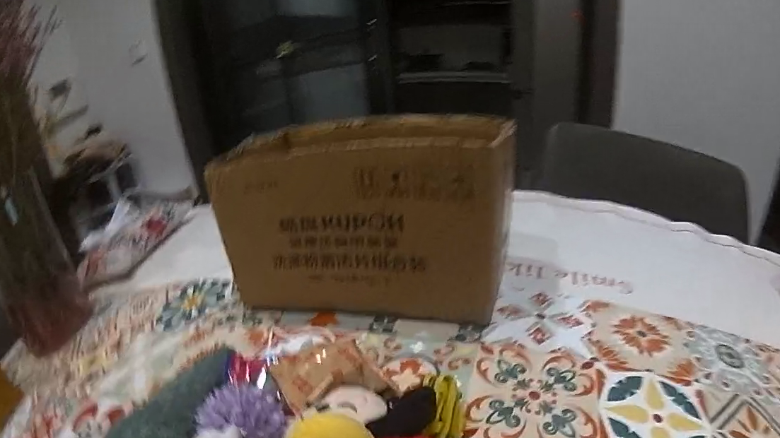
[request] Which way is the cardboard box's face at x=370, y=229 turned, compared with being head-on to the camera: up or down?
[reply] down
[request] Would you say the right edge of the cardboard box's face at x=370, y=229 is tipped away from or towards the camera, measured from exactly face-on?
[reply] towards
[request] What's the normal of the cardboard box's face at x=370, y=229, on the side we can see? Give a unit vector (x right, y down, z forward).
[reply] [-0.31, 0.38, -0.87]
